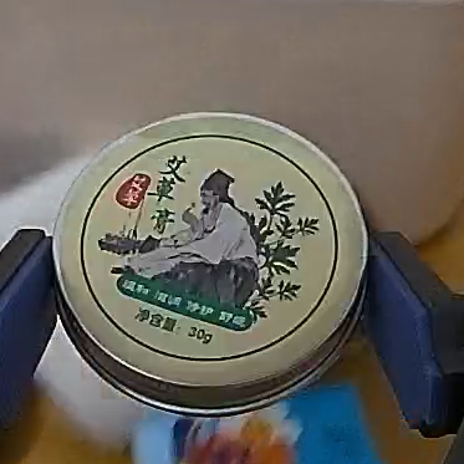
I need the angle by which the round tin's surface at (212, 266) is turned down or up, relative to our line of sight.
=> Up by 24°.
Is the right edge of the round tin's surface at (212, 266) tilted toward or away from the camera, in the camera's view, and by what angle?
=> Toward by 2°.
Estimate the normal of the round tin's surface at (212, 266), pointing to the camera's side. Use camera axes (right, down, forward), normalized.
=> (-0.02, -0.44, -0.90)
